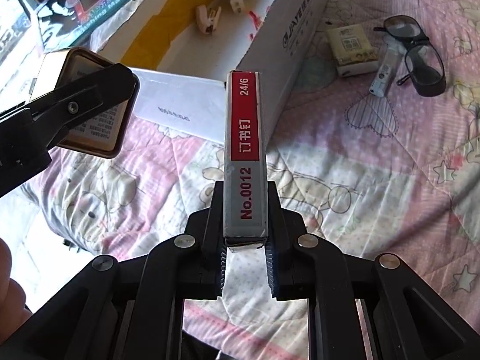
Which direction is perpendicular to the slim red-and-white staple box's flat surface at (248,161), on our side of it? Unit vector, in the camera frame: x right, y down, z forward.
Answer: [0.06, -0.30, -0.95]
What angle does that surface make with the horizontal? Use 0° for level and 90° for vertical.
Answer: 21 degrees
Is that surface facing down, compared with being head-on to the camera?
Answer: nope
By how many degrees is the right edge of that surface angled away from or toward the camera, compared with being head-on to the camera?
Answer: 5 degrees away from the camera
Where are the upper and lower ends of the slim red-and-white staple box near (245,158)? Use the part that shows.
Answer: (242,70) and (247,246)
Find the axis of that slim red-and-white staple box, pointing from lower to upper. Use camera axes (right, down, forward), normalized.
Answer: [-0.02, -0.95, 0.30]
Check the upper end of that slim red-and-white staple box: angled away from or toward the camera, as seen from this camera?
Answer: away from the camera
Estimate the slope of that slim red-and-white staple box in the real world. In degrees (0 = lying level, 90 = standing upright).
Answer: 4 degrees
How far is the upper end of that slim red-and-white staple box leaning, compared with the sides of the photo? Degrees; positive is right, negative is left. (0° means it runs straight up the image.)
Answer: -1
